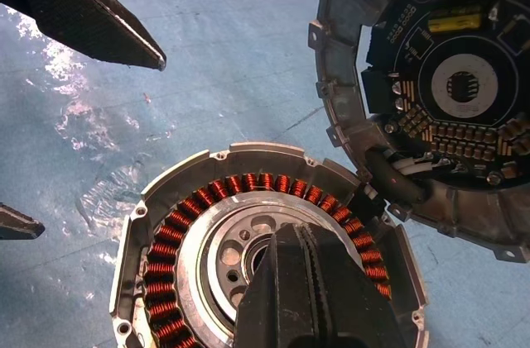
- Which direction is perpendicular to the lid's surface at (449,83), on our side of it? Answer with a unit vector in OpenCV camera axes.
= [-0.76, 0.45, -0.47]
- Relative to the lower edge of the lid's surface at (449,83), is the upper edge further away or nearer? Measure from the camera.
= nearer
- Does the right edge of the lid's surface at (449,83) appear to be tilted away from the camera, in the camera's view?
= no
